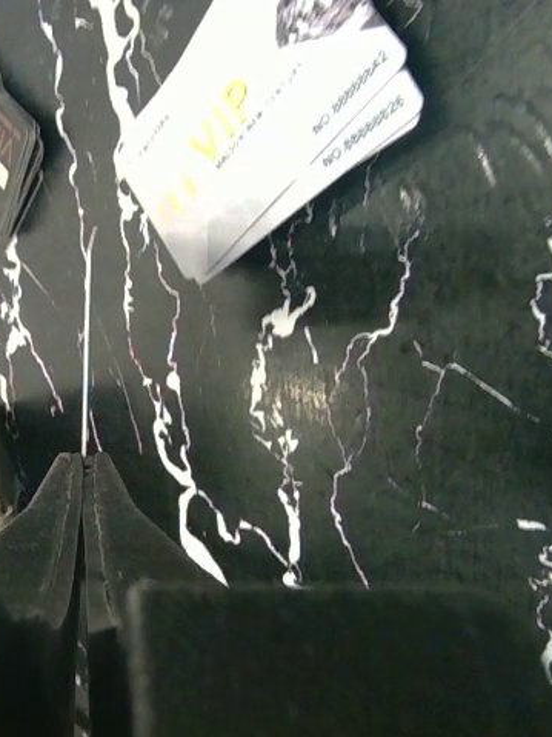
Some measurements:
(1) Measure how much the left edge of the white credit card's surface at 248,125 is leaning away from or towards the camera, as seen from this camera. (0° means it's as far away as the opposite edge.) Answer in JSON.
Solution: {"direction": "away", "degrees": 40}
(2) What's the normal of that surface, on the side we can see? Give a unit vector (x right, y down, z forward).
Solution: x=-0.60, y=0.19, z=-0.77
